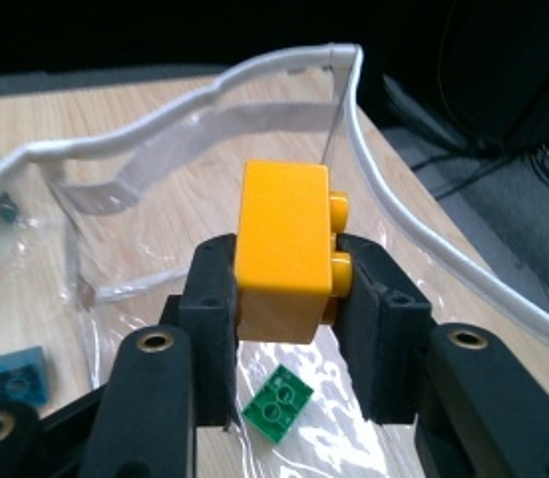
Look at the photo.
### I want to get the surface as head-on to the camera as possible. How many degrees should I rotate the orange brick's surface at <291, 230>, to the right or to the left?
turn it 5 degrees left

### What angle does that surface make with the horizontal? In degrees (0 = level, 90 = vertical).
9 degrees

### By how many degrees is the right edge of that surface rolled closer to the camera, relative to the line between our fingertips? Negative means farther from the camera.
0

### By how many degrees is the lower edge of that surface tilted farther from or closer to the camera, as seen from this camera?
34 degrees closer

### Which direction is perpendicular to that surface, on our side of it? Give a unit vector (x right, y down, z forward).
x=0.05, y=-0.54, z=-0.84

